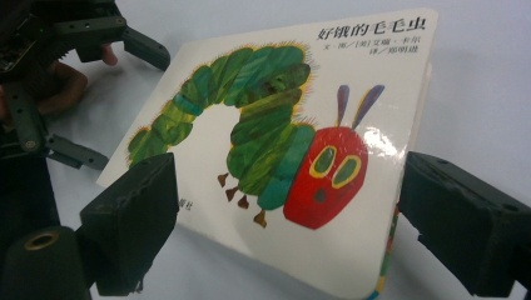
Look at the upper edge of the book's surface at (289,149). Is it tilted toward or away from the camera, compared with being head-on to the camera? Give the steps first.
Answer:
Normal (right, down, forward): x=-0.46, y=-0.43, z=-0.78
Result: Away
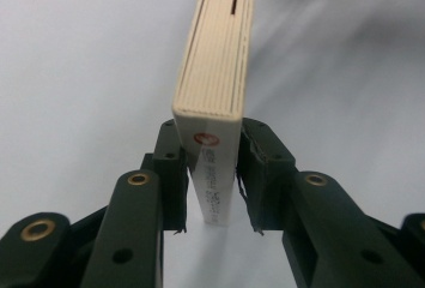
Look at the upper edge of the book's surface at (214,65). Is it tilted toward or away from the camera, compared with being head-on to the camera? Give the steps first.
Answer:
Normal (right, down, forward): x=-0.01, y=-0.37, z=-0.93
Result: Away
